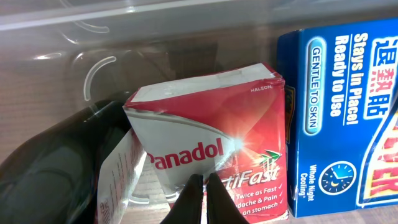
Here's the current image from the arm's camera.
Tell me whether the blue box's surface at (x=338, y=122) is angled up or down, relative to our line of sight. down
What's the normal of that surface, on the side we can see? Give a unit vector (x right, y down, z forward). x=0.03, y=0.29, z=-0.96
